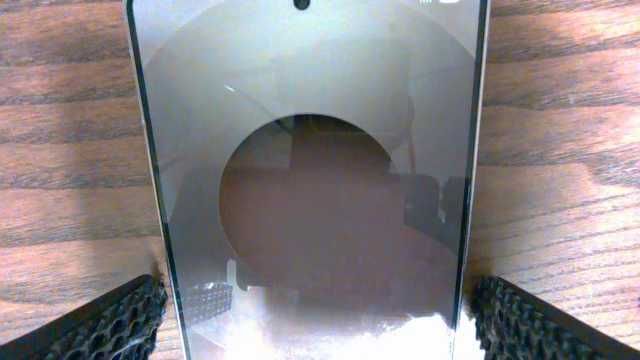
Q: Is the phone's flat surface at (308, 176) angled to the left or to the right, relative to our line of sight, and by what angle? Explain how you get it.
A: Normal (right, down, forward): x=-0.02, y=0.27, z=-0.96
Result: Left by 3 deg.
